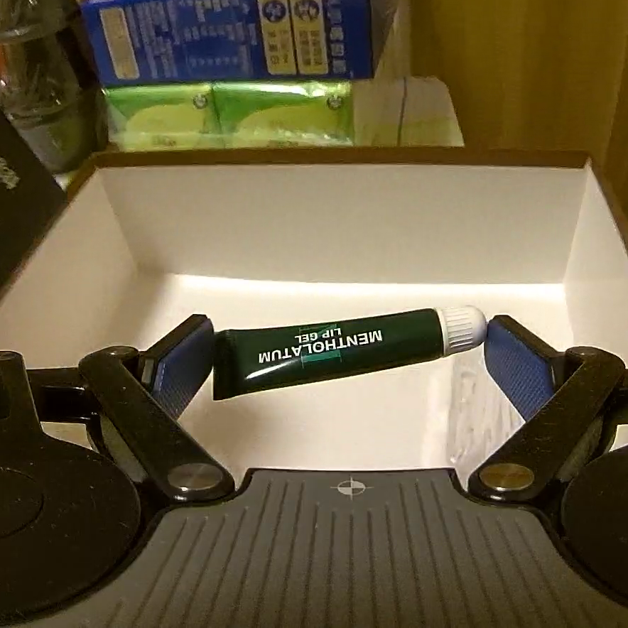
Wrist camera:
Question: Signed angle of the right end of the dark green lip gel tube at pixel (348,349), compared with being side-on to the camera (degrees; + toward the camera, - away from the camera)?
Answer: -4

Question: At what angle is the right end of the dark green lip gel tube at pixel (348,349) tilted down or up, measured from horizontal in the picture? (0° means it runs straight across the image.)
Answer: up by 9 degrees

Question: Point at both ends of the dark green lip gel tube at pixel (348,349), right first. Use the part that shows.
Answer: (486,323) and (209,367)

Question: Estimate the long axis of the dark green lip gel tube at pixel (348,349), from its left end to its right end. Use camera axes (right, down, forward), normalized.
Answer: [0.99, -0.15, 0.01]

